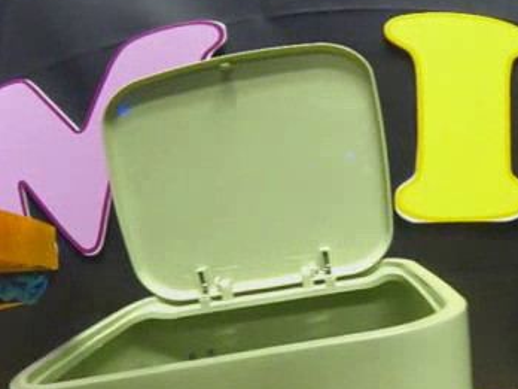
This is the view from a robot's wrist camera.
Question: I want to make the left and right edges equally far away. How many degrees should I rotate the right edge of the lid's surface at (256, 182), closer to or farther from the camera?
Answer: turn it 7° farther from the camera

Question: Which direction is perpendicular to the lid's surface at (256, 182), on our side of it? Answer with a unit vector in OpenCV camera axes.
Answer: [-0.11, 0.03, -0.99]

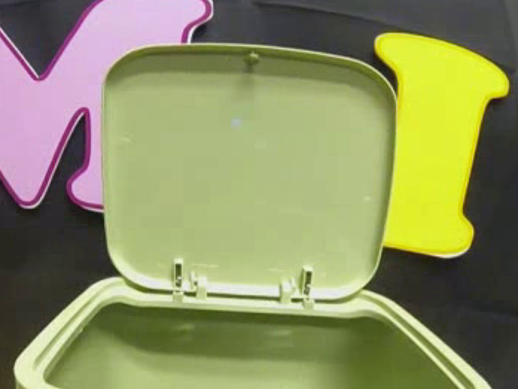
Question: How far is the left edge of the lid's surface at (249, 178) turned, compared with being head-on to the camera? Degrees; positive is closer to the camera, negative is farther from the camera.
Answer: 4

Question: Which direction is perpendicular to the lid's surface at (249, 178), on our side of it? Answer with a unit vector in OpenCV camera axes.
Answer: [0.09, 0.10, -0.99]

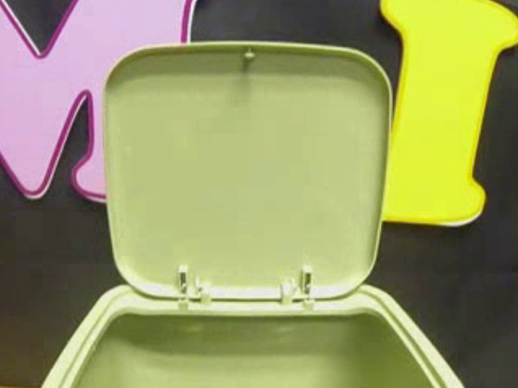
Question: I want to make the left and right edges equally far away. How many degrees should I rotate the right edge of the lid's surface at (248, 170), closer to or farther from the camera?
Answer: turn it 3° closer to the camera

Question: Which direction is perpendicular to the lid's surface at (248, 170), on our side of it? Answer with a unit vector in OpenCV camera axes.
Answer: [0.07, 0.22, -0.97]

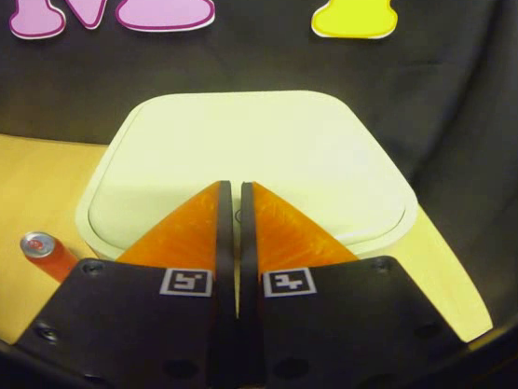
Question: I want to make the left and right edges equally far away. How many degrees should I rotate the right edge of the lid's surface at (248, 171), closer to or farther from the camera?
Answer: 0°

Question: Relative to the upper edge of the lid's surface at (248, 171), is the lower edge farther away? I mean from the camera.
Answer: nope

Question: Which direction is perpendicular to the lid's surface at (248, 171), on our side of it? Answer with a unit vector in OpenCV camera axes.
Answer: [0.03, -0.68, -0.74]

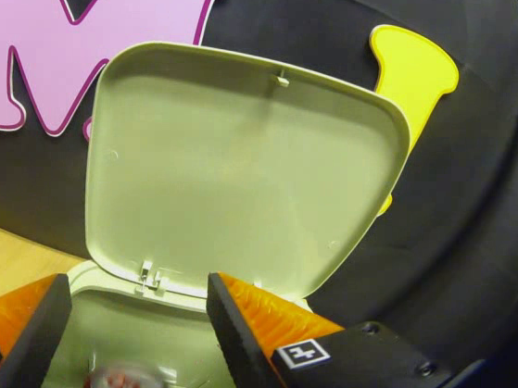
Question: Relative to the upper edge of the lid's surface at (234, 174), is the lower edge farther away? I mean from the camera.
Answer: yep

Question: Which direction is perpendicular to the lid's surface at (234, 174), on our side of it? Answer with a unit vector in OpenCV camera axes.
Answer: [0.11, 0.50, -0.86]

